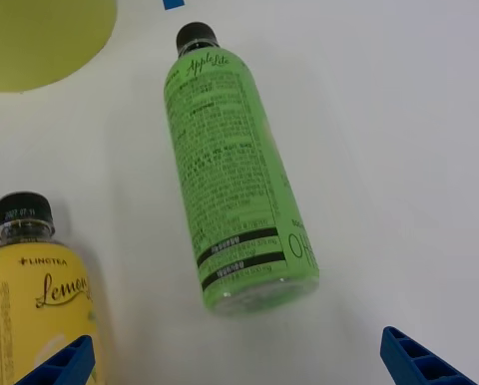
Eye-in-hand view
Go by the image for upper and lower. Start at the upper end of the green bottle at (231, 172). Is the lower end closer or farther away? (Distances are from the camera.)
Closer.
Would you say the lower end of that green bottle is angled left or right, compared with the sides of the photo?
Right.
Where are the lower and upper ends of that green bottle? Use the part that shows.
(264, 308) and (193, 22)
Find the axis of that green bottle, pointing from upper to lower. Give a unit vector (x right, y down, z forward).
(0.22, 0.85, -0.48)
